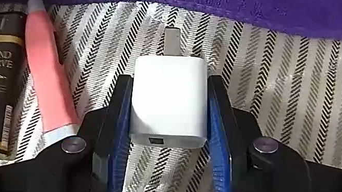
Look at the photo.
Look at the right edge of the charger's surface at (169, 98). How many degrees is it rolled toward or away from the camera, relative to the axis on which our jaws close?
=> Away from the camera by 1°
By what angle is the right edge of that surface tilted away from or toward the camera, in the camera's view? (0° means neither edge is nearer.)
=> Away from the camera by 1°
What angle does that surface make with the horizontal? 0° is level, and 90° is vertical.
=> 9°
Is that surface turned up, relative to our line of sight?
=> Yes
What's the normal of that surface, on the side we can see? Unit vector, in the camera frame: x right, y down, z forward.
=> [0.02, -0.28, -0.96]
